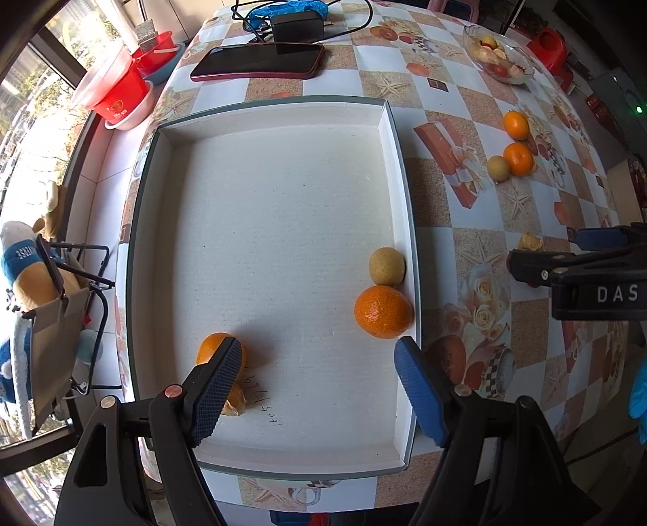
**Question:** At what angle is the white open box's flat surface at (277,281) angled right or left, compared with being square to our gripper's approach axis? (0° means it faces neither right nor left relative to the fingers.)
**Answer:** 1 degree left.

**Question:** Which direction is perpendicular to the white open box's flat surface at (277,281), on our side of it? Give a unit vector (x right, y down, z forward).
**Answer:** [0.01, -0.17, -0.99]

